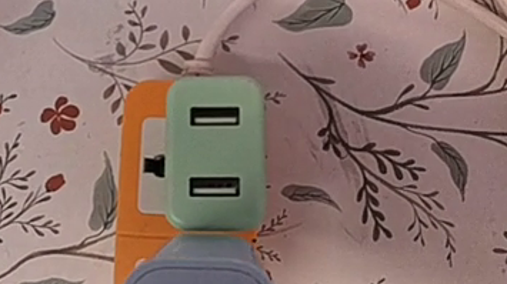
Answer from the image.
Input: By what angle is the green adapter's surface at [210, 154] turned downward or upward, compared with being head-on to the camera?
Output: 7 degrees up
